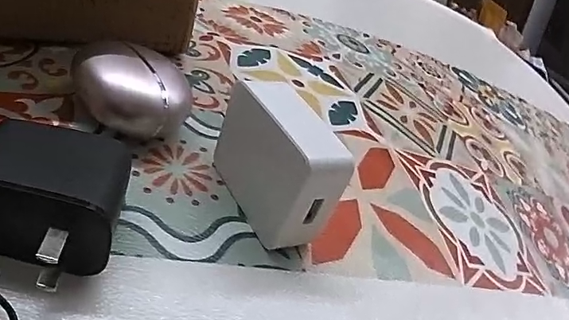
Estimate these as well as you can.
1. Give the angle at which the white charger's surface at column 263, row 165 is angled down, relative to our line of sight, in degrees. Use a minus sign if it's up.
8
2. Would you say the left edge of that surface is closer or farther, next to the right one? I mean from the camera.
Farther.
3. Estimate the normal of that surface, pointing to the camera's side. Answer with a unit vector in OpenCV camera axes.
(-0.78, 0.07, -0.62)
